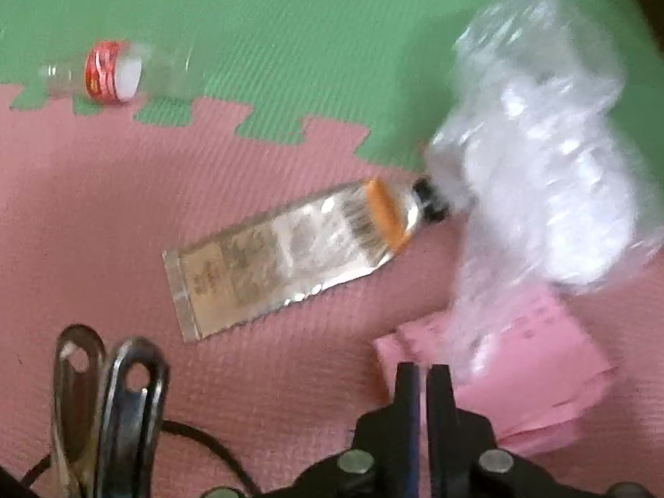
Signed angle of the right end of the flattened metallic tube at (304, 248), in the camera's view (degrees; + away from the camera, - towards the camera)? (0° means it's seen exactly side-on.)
6
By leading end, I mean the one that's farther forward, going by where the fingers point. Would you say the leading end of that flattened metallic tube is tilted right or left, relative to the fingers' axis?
Right.
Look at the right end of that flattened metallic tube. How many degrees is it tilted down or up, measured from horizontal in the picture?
Up by 24°.
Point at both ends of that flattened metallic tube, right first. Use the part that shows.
(441, 190) and (171, 309)
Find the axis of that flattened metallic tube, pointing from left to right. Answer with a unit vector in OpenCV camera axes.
x=0.91, y=-0.39, z=0.15
